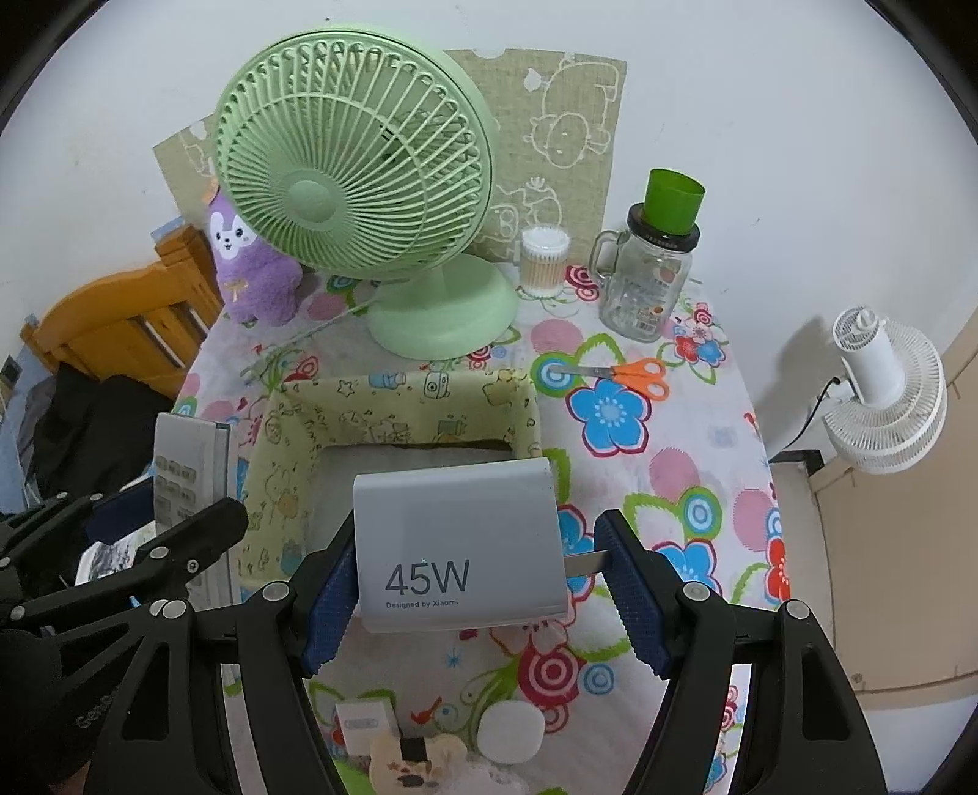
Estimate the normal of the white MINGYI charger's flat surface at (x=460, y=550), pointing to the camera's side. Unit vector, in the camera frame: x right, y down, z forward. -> x=0.02, y=-0.37, z=-0.93
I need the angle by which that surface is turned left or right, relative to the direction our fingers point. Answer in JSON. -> {"direction": "none", "degrees": 0}
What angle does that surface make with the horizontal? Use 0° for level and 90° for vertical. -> 12°.
